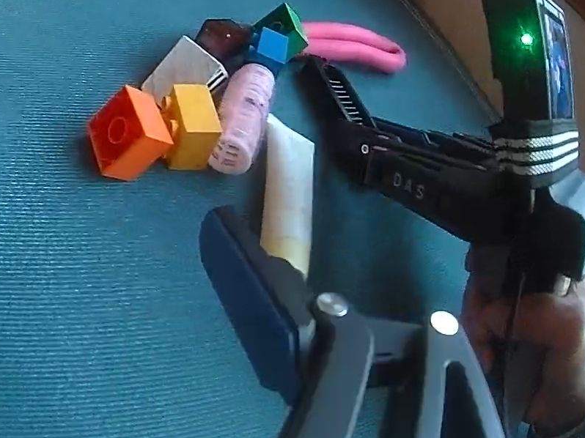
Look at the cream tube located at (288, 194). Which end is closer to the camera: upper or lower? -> the lower end
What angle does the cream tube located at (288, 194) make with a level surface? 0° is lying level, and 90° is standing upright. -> 1 deg
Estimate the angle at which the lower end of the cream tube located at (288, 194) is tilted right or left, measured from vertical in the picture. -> 1 deg left
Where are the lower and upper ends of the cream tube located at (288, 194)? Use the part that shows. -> (284, 276) and (287, 112)
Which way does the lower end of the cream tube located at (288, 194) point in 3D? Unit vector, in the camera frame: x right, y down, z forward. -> [0.00, 0.83, -0.56]
